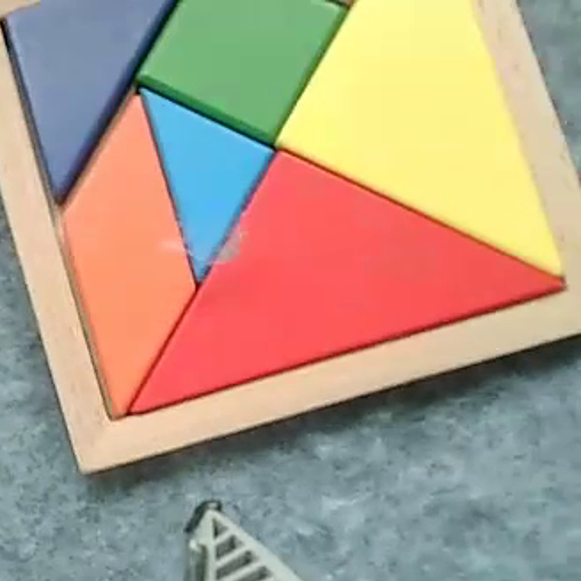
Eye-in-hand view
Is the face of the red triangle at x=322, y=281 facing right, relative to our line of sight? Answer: yes
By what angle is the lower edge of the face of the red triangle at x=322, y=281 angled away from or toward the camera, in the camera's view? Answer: toward the camera by 13 degrees
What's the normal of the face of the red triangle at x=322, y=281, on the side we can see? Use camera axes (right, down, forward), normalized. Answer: [0.18, -0.21, -0.96]
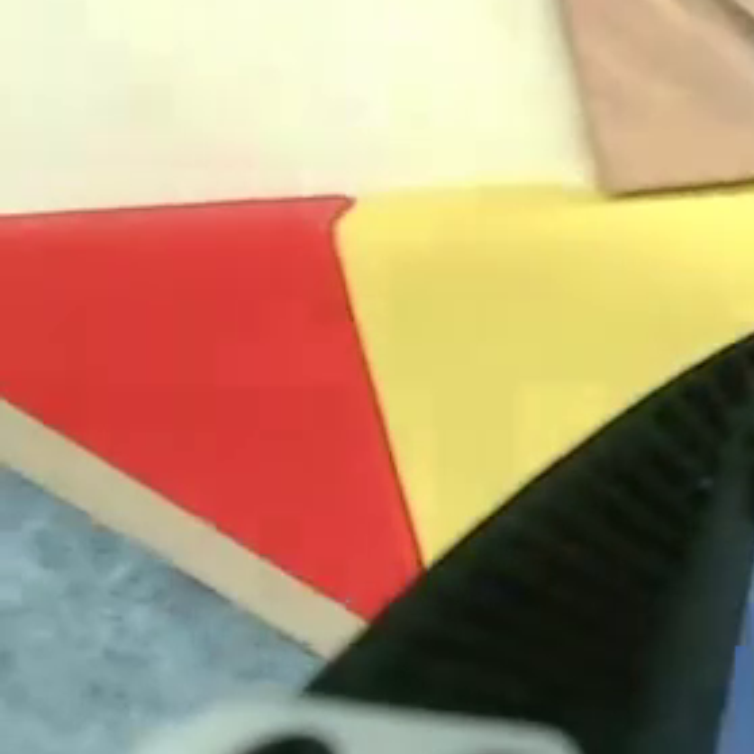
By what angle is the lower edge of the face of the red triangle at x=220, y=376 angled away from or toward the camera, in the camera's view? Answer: away from the camera by 33 degrees
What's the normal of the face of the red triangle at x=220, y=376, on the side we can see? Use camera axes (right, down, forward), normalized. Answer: [-0.36, 0.50, -0.79]
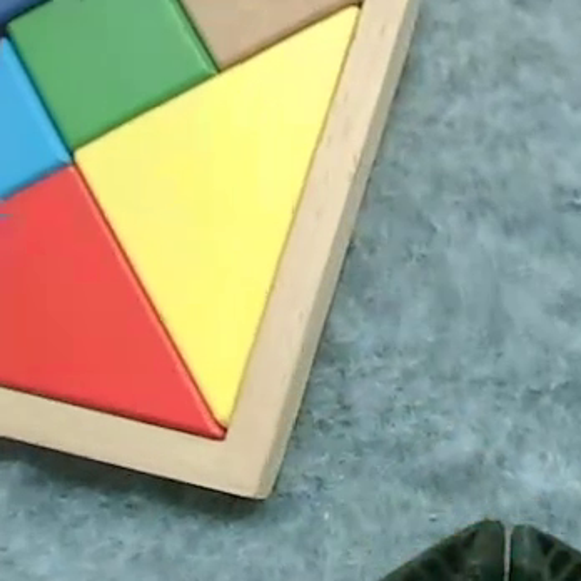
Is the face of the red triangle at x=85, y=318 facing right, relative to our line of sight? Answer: no
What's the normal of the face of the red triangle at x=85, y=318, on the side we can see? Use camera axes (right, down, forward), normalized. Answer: [-0.34, -0.26, -0.90]
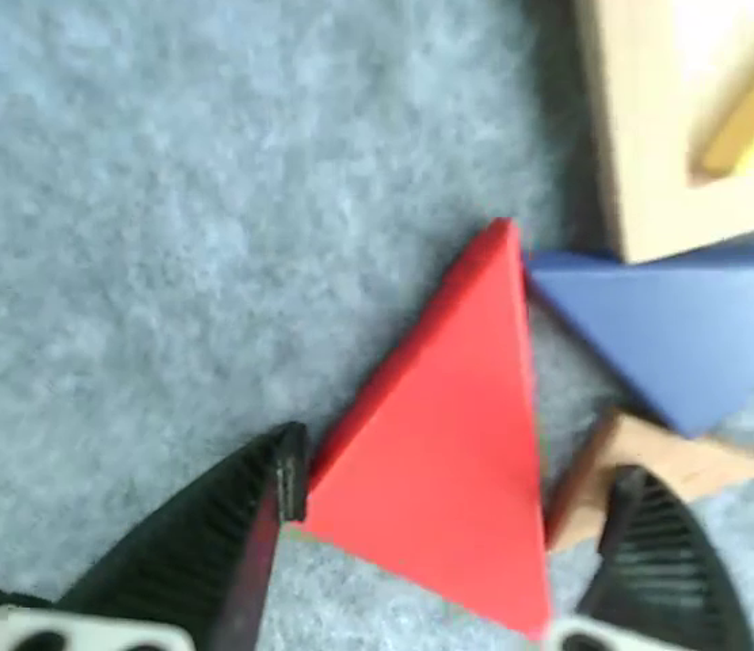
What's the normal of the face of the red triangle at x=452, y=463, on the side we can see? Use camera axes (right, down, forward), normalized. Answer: [0.01, 0.49, -0.87]
